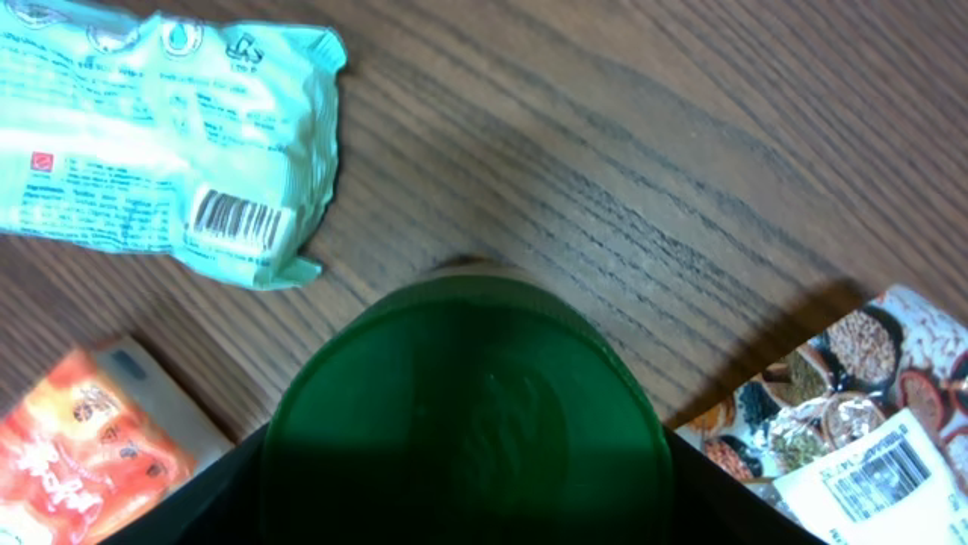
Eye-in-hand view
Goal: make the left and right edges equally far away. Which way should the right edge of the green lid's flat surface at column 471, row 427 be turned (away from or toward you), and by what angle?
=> 0°
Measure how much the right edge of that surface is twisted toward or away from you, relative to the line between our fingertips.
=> 1° away from me
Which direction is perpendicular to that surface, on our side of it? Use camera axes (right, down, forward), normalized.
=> x=0.02, y=0.03, z=-1.00
